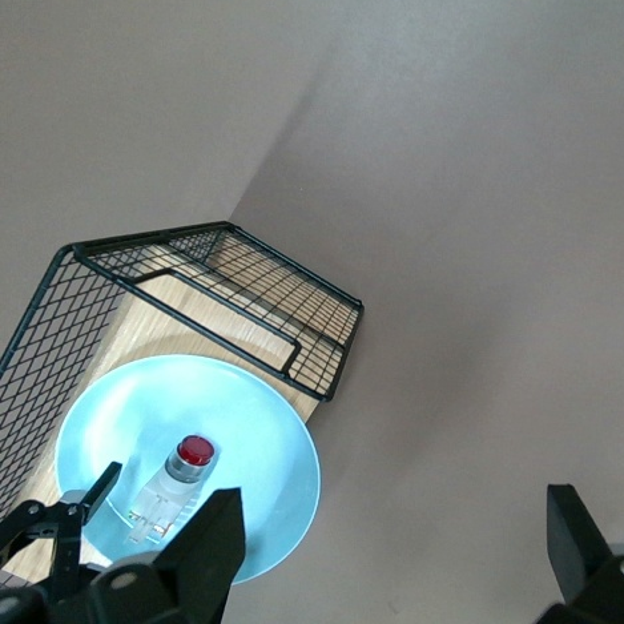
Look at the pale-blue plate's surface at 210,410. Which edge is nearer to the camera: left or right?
Right.
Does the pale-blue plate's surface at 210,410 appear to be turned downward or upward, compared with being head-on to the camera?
Down.
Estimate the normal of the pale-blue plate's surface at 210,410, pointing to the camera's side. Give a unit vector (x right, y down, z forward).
x=-0.15, y=0.22, z=-0.96
